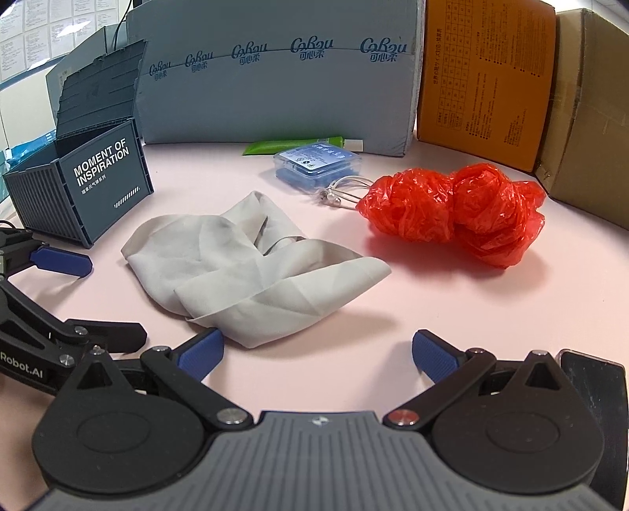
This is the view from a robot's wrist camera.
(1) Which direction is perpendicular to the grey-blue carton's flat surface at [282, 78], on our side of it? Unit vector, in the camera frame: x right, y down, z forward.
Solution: [-0.30, 0.61, -0.74]
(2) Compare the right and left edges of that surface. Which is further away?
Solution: the left edge
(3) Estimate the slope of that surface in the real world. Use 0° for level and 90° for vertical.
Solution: 89 degrees
